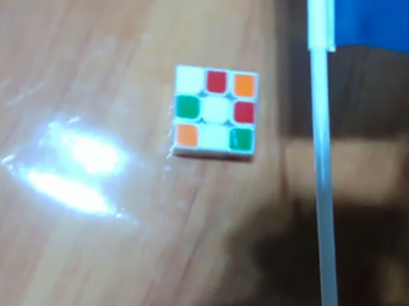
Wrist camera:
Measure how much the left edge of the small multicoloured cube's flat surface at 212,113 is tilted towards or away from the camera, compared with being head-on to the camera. Towards by 6 degrees
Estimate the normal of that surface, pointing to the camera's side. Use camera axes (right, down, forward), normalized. [0.08, -0.06, -0.99]
